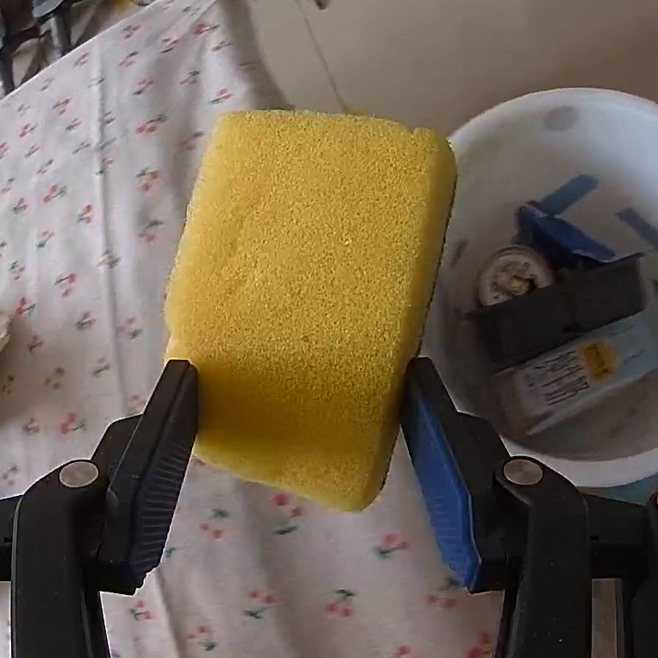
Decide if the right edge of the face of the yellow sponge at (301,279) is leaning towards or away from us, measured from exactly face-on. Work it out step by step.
Normal (right, down, forward): x=-0.26, y=-0.08, z=-0.96
Result: towards
